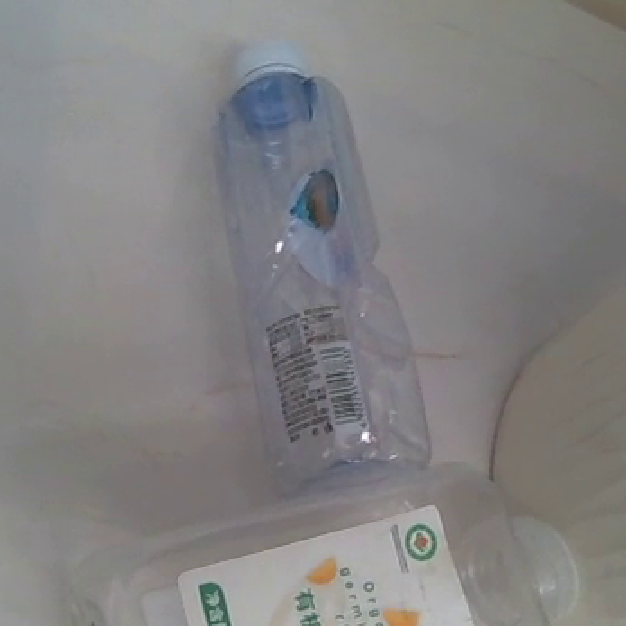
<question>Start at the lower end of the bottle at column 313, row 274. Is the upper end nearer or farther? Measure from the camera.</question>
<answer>farther</answer>
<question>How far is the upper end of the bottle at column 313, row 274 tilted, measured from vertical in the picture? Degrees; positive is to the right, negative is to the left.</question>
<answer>-11</answer>
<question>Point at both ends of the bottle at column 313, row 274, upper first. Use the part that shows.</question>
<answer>column 269, row 43 and column 351, row 481</answer>
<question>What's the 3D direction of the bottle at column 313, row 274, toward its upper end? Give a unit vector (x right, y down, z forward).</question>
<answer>[-0.15, -0.81, 0.57]</answer>
